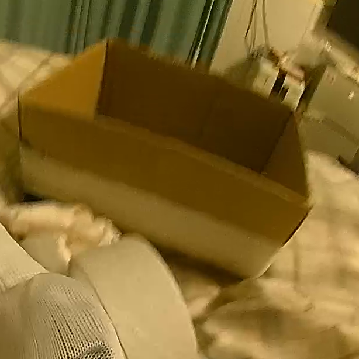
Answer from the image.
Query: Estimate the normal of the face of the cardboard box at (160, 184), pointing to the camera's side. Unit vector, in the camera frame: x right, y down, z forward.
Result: [-0.16, 0.50, -0.85]
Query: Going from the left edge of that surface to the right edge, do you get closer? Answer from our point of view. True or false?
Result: True.
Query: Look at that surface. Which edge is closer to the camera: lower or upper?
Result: Upper.
